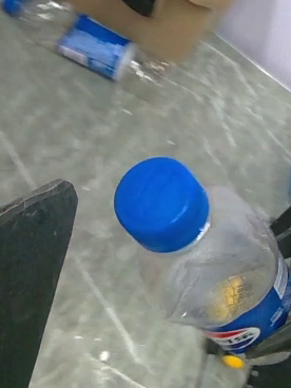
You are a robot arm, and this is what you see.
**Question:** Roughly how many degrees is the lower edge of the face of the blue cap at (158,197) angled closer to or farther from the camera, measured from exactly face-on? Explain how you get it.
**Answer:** Normal (right, down, forward): [-0.22, -0.45, -0.86]
Result: 27° closer

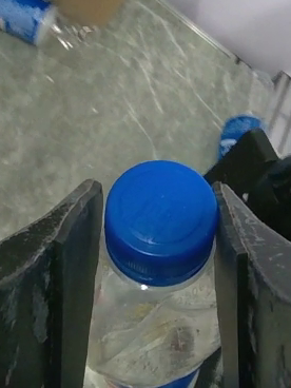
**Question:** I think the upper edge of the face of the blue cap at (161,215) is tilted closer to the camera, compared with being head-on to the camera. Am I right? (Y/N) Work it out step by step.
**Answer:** Normal (right, down, forward): [-0.03, -0.56, -0.83]
Result: N

